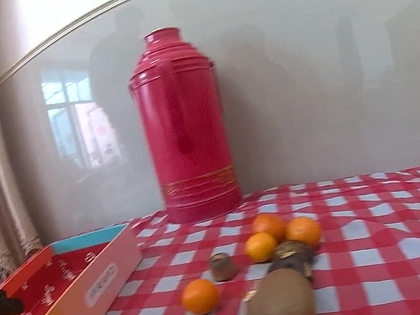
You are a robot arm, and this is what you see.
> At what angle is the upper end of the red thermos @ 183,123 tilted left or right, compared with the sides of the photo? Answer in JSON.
{"direction": "left", "degrees": 15}
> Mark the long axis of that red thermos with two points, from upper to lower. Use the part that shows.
160,28 and 209,219
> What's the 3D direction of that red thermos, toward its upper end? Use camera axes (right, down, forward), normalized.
[-0.25, -0.96, -0.11]
